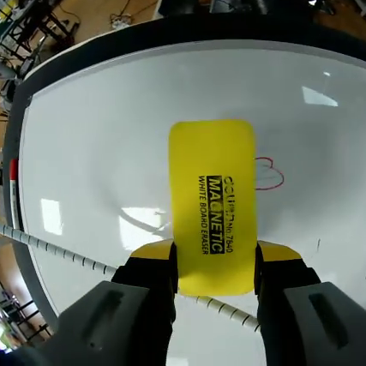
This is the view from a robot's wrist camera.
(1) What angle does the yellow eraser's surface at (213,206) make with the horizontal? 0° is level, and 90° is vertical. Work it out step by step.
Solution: Normal (right, down, forward): (-0.15, 0.00, -0.99)
Up: (-0.19, 0.03, -0.98)
Result: 3 deg
